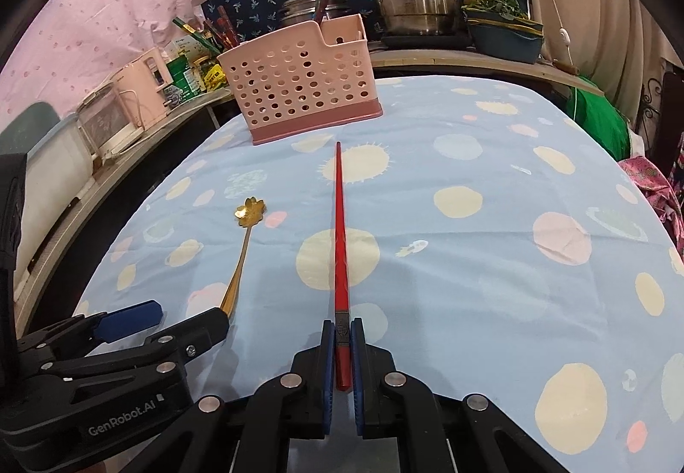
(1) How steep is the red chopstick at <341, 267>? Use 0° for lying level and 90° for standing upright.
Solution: 2°
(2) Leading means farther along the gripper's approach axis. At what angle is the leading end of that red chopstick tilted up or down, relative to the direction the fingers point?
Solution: Up by 34°
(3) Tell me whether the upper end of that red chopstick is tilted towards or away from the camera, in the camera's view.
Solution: Away from the camera
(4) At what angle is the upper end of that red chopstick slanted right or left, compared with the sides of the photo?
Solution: Left by 1°
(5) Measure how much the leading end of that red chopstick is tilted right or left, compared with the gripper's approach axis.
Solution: Left by 2°
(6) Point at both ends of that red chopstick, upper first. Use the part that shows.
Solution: <338, 142> and <344, 391>
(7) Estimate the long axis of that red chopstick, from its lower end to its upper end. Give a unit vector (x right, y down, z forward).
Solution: [-0.02, -0.68, 0.73]
